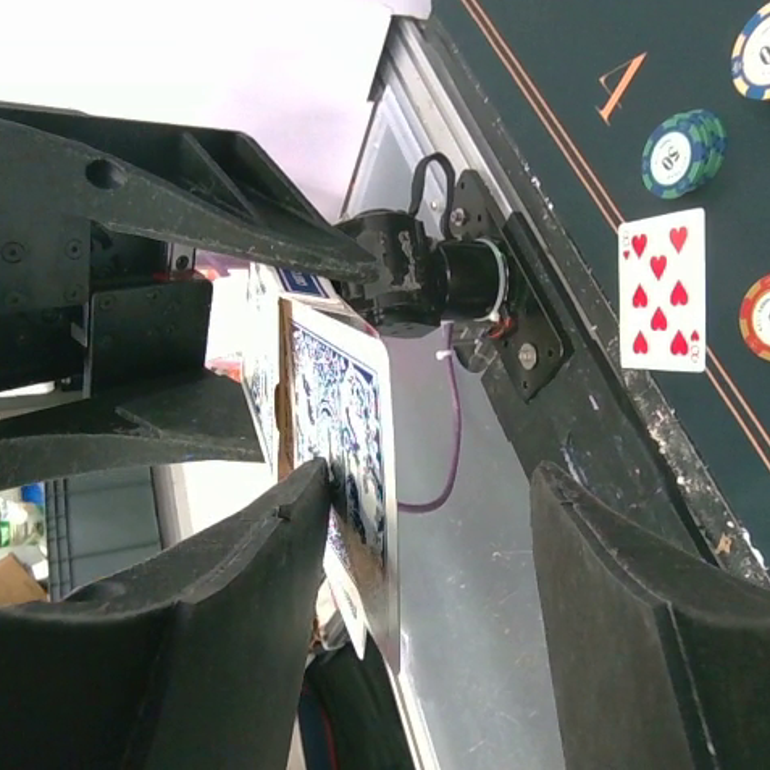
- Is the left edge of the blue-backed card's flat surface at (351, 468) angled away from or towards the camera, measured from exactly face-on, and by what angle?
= 72 deg away from the camera
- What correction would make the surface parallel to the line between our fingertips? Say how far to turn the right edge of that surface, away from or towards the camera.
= Turn it 64 deg away from the camera
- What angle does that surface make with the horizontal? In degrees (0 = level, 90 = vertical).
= 2 deg
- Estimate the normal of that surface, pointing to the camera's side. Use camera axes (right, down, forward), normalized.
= [-0.93, 0.07, -0.37]
